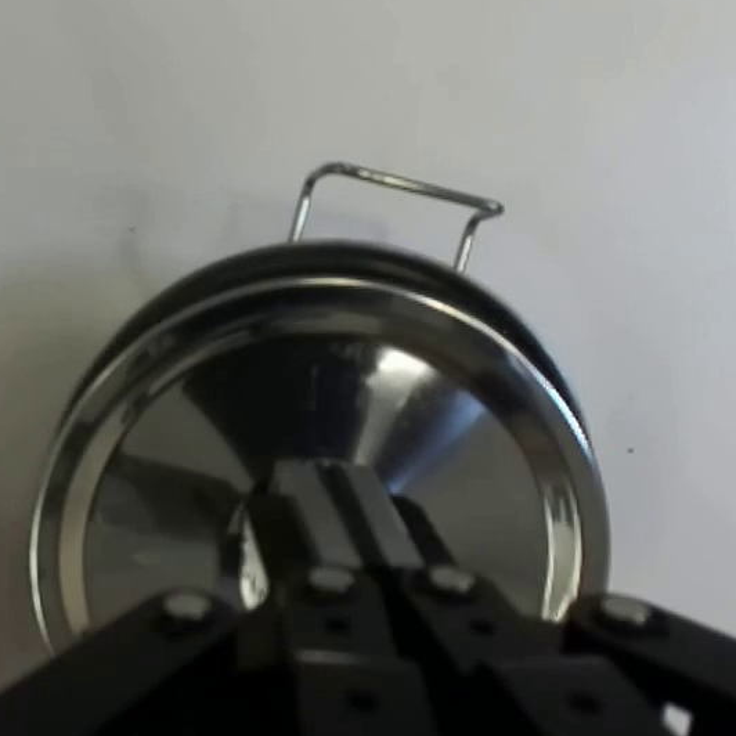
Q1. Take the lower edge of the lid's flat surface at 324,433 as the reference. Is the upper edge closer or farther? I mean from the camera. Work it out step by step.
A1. Normal (right, down, forward): x=0.16, y=0.15, z=-0.98
Result: Closer

